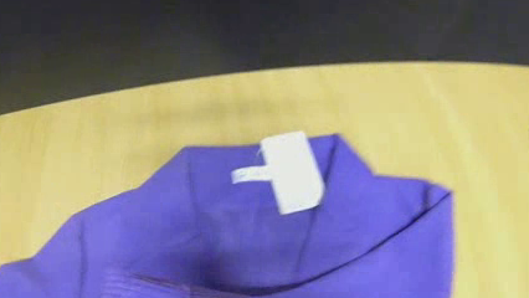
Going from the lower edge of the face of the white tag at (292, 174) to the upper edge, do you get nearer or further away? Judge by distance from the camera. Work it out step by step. Normal (right, down, forward): [-0.01, -0.49, -0.87]
Result: further away
